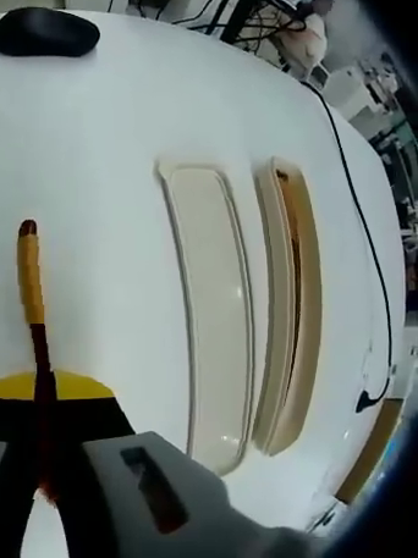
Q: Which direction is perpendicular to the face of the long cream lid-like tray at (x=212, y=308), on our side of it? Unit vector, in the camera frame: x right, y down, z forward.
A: (0.57, -0.10, -0.82)
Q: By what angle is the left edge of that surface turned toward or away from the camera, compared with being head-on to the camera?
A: Toward the camera by 35 degrees.
